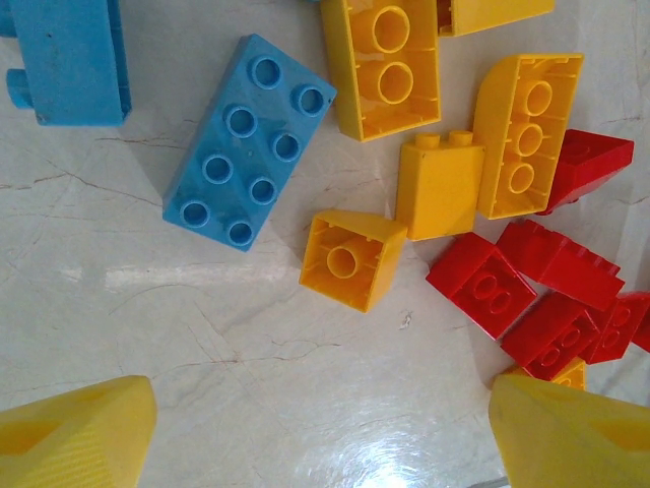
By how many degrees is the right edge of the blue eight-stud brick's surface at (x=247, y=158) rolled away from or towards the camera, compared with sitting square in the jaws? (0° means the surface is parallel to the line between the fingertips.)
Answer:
away by 17 deg
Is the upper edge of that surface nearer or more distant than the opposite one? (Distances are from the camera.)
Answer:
nearer
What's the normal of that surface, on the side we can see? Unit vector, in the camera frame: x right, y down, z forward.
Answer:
x=0.30, y=0.38, z=-0.88
